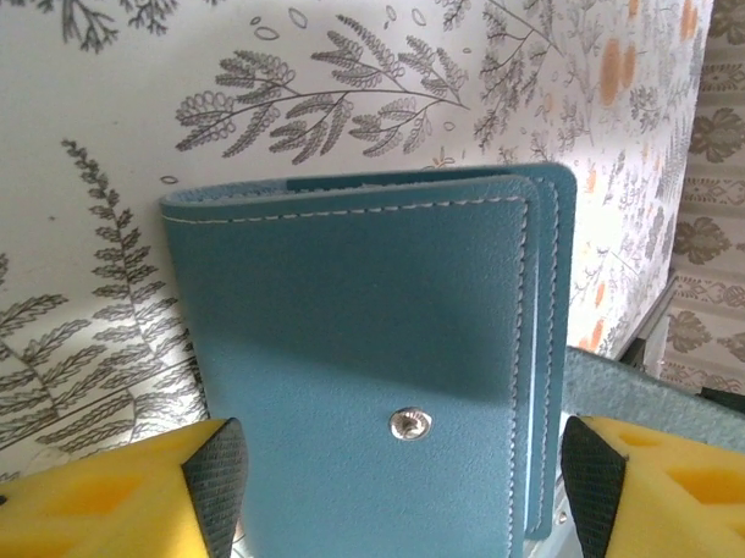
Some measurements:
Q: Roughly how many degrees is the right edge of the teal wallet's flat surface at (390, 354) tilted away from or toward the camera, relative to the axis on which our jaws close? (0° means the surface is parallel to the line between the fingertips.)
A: 0°
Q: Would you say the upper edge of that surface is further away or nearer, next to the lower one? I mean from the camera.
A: nearer
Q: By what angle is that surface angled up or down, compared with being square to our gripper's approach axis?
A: up by 3°
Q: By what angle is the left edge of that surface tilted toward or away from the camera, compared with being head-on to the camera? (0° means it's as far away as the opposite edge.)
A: 0°
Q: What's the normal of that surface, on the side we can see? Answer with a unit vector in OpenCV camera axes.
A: (-0.04, 0.41, -0.91)
